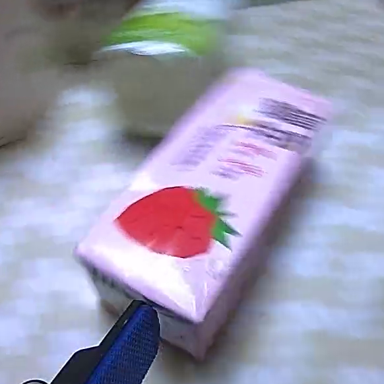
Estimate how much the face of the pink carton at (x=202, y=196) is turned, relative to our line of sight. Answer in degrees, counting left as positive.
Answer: 0
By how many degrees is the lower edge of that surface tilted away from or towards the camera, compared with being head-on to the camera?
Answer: 39° towards the camera
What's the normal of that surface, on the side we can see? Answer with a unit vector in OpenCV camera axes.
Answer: [-0.02, -0.63, -0.77]
